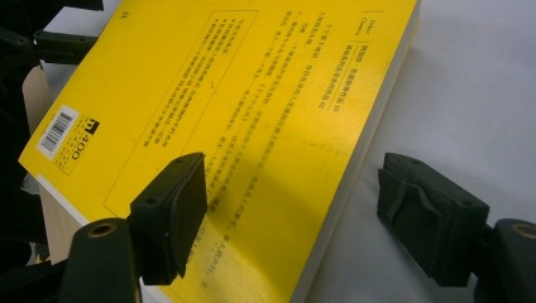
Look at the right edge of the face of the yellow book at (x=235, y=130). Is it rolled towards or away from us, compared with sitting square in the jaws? towards
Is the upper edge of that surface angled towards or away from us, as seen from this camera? away
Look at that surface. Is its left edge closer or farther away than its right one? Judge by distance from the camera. farther away
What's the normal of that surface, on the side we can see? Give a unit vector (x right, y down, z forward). (-0.40, -0.31, -0.86)
